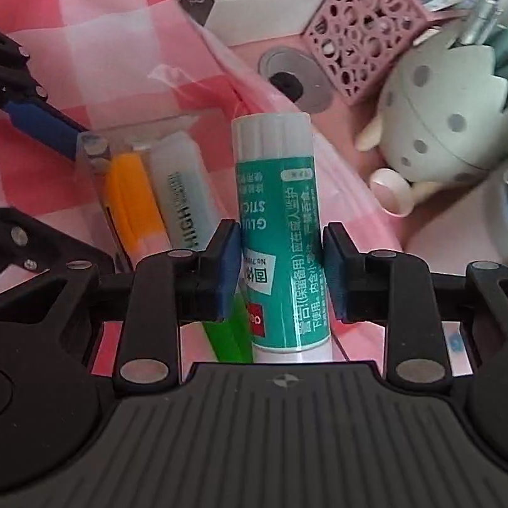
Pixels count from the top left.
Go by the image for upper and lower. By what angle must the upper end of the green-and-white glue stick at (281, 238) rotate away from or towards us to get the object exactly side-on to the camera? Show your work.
Ends: upper (270, 112); lower (292, 363)
Axis, lower to upper (right, down, forward): (-0.09, -0.98, -0.17)
Result: turn it away from us by 9 deg
